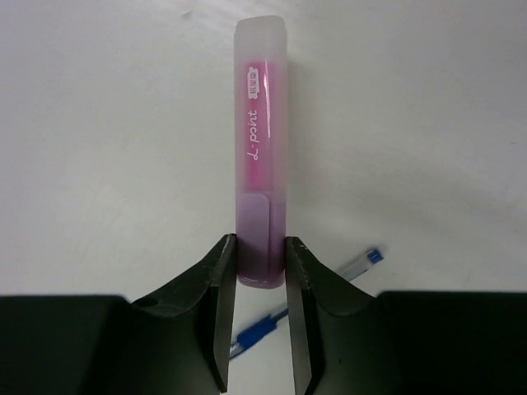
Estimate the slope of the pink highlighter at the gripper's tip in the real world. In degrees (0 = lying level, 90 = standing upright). 11°
